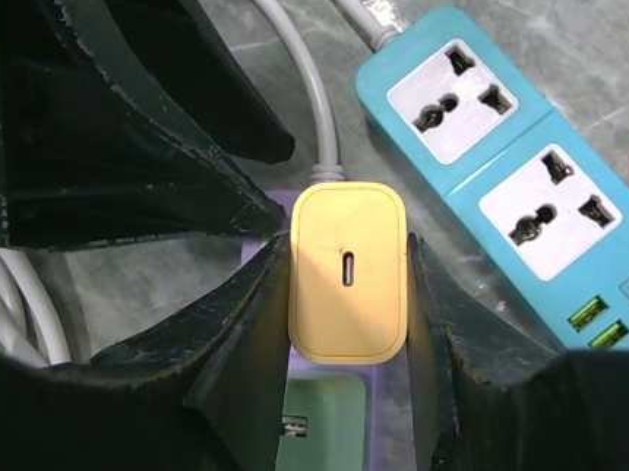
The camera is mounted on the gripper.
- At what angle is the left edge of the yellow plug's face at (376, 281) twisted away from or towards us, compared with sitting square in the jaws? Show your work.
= Normal (right, down, forward): x=-0.13, y=-0.21, z=-0.97
Line between the fingertips: x=0.99, y=0.01, z=-0.11
Result: Away from us by 2°.
